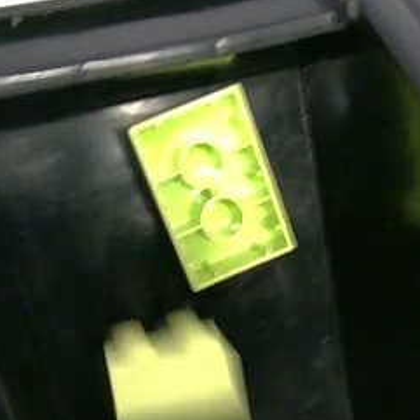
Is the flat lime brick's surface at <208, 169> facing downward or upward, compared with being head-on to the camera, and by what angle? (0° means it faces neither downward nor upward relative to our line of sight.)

downward by 8°

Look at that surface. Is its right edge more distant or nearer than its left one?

more distant

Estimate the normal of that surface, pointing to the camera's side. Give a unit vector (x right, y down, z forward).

[0.15, 0.18, -0.97]

